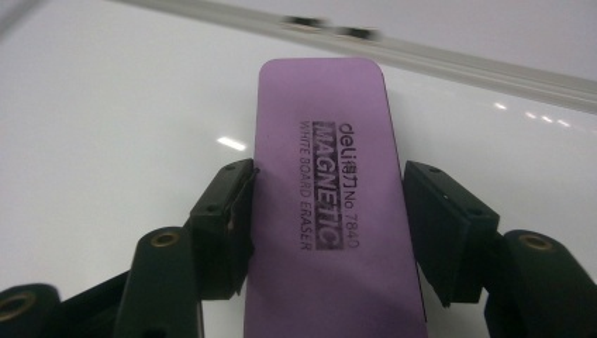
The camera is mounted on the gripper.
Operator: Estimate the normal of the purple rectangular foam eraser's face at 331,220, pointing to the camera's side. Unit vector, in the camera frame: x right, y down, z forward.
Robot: [-0.04, -0.43, -0.90]
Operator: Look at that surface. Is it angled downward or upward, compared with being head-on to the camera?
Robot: Upward.
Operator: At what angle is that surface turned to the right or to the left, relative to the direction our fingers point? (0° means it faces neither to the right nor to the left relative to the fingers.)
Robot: 4° to the left.
